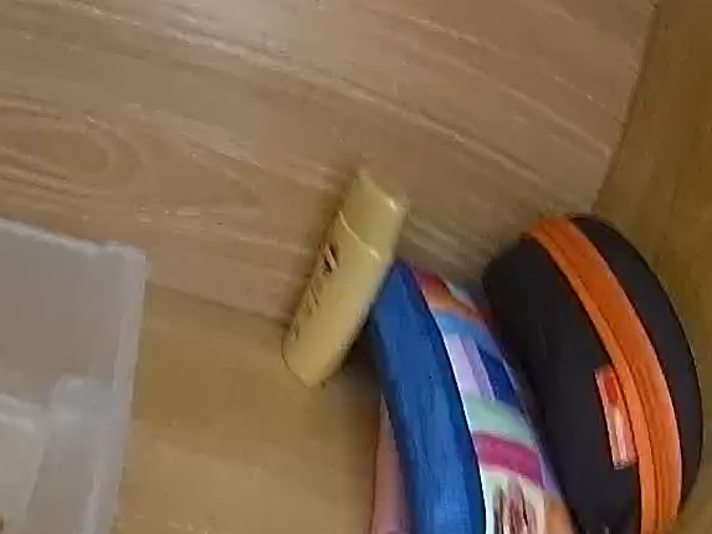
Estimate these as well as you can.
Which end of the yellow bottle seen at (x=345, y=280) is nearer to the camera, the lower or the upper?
the upper end
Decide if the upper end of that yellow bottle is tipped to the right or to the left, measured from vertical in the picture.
to the right
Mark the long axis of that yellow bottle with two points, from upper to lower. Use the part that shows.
(x=385, y=179) and (x=300, y=378)
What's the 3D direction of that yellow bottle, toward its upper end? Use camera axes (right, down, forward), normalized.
[0.41, -0.83, -0.39]
